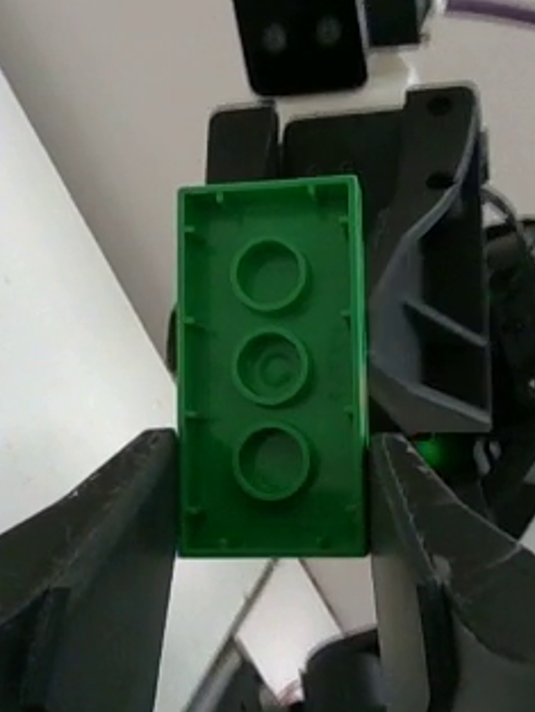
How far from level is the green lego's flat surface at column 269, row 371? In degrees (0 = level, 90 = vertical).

79 deg

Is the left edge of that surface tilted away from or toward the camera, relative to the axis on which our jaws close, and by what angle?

Away by 6 deg

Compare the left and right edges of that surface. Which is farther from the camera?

Left

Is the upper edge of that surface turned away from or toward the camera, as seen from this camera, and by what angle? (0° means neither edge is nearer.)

Away by 7 deg

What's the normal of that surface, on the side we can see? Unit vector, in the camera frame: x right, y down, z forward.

x=-0.17, y=-0.13, z=-0.98

